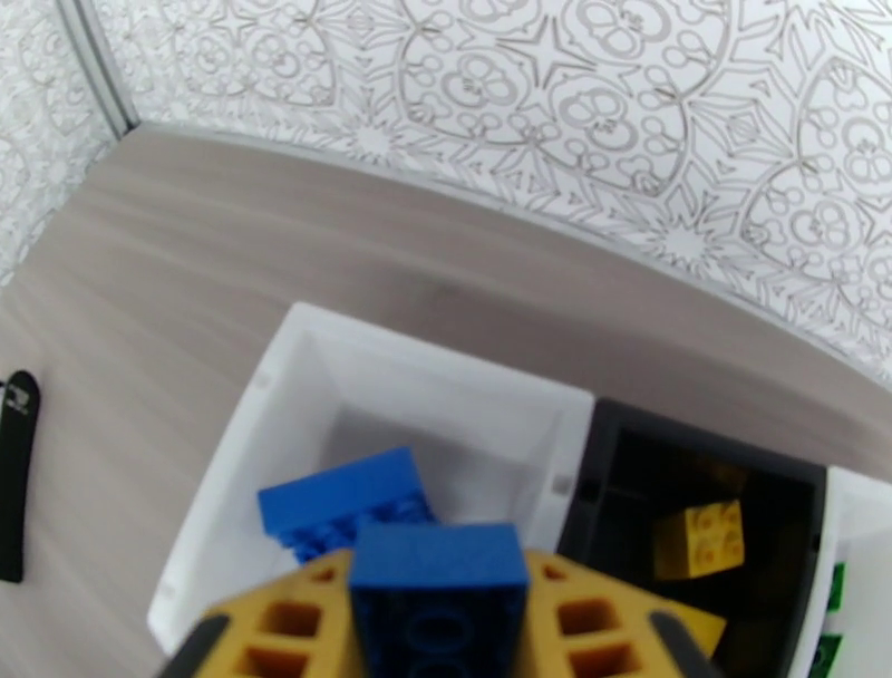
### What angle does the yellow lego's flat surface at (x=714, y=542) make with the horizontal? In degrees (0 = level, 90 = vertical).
6°.

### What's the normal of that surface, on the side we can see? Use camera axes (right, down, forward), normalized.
[-0.08, -0.41, -0.91]

